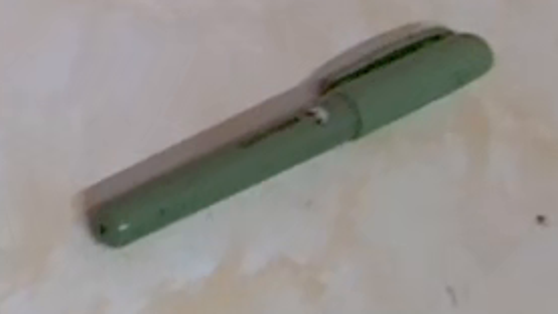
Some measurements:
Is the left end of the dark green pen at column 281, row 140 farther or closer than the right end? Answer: Closer.
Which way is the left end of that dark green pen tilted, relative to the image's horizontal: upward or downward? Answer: Down.
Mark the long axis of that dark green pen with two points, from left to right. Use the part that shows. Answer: column 95, row 238 and column 481, row 34
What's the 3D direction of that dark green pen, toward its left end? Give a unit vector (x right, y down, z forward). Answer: x=-0.62, y=0.33, z=-0.72
